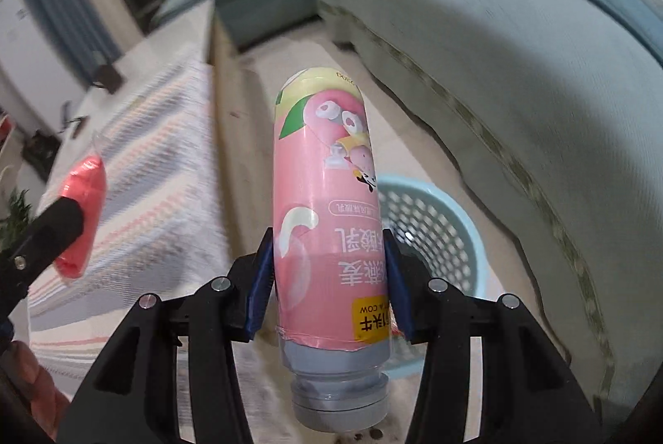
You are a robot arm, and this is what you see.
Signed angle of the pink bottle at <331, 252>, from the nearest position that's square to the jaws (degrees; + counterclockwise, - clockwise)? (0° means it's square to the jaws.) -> 6
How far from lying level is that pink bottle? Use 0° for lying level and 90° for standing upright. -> 9°
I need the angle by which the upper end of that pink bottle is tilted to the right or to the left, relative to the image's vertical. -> 5° to the left
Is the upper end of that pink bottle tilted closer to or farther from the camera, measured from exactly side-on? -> Farther from the camera
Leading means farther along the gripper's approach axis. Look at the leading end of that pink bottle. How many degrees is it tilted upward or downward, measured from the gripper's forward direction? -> 51° upward
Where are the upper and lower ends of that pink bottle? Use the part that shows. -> <317, 68> and <346, 431>
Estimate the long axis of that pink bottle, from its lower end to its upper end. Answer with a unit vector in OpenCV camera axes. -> (-0.08, -0.97, 0.23)
